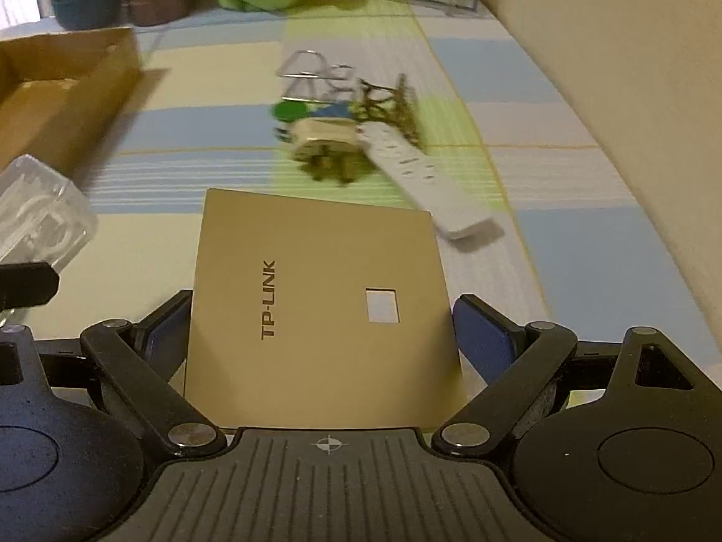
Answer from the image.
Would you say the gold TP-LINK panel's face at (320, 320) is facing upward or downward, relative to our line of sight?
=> up
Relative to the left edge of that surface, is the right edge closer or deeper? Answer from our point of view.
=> deeper
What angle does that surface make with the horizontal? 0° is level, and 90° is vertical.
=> 17°
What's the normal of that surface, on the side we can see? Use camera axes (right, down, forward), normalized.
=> (0.28, -0.48, -0.83)
